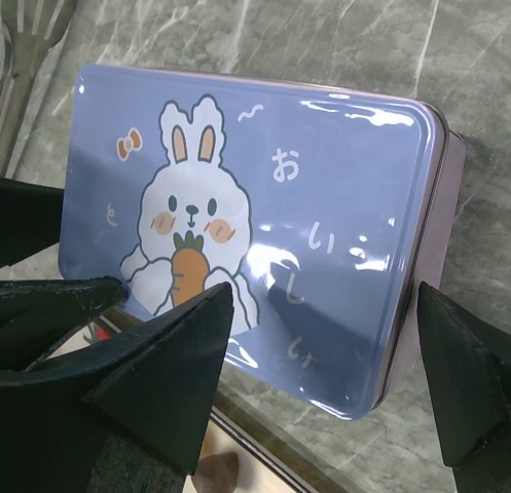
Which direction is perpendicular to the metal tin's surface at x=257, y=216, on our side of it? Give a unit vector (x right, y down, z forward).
(-0.61, 0.08, -0.78)
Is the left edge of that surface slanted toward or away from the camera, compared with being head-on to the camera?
Away.
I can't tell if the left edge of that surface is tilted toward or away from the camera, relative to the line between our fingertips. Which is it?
Away.
